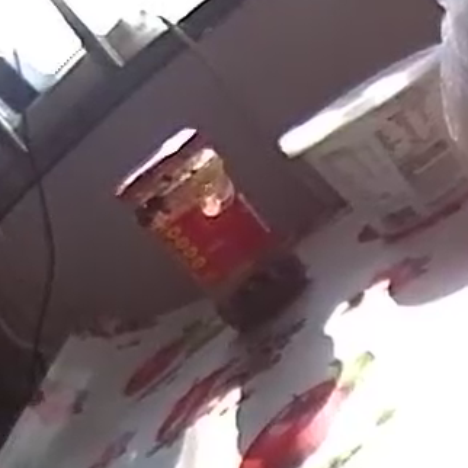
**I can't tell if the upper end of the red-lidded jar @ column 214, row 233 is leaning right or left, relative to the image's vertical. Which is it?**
left

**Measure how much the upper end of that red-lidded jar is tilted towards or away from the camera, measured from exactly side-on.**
8° towards the camera

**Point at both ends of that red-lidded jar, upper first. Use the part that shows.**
column 149, row 154 and column 278, row 313

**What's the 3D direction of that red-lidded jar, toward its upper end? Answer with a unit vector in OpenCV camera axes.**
x=-0.62, y=-0.77, z=-0.15

